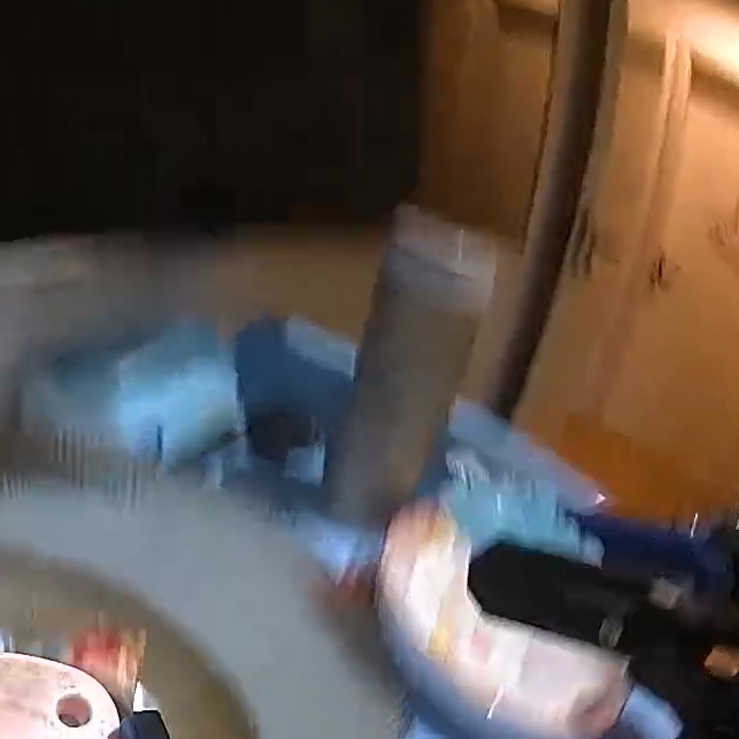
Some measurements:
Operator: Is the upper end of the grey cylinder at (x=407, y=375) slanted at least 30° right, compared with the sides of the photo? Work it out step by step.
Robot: Ends: upper (x=454, y=223); lower (x=350, y=525)
Result: nope
